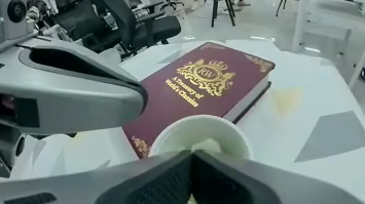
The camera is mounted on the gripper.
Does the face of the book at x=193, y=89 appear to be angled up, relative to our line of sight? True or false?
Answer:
true
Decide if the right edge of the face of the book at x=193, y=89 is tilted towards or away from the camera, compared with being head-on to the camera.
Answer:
towards
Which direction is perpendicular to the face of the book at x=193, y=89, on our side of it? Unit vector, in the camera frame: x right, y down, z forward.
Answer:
(-0.26, -0.64, -0.72)
